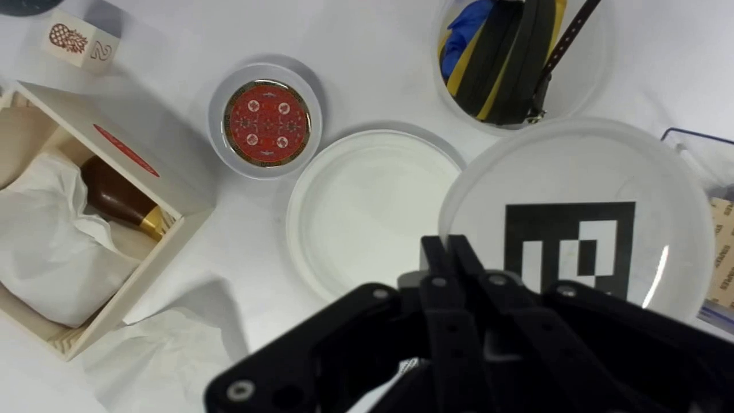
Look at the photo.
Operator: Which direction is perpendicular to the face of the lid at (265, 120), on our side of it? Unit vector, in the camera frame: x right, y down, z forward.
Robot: x=0.05, y=0.12, z=-0.99
